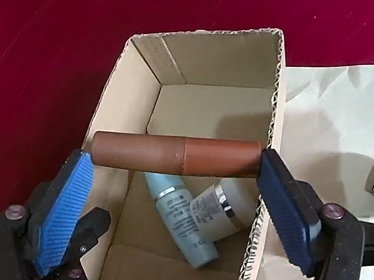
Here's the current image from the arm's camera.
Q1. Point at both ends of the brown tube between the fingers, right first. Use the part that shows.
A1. (264, 161) and (84, 146)

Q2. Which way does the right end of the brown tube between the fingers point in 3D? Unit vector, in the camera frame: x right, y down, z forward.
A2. [0.99, 0.07, -0.09]

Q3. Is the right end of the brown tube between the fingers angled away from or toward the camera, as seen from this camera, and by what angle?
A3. toward by 8°

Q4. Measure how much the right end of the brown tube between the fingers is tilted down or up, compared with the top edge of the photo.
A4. down by 5°

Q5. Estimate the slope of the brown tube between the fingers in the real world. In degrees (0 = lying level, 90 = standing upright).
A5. 14°

